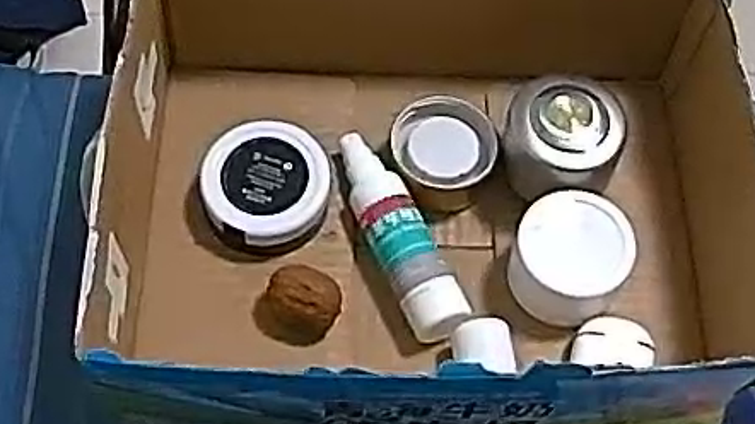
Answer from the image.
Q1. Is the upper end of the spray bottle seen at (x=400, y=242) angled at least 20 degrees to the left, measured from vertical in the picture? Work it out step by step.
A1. Ends: upper (x=342, y=135); lower (x=457, y=348)
Result: Yes.

